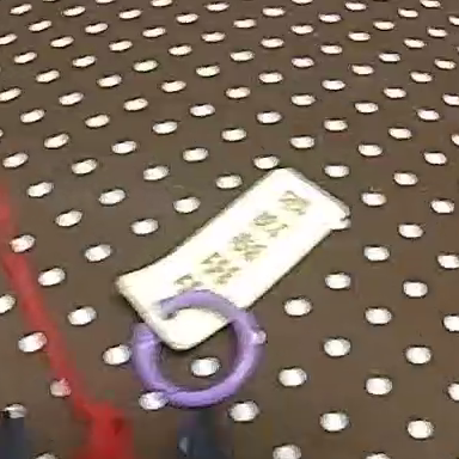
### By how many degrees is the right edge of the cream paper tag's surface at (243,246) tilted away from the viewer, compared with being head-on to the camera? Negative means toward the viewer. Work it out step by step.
Normal (right, down, forward): (0.11, -0.64, -0.76)
Result: 9

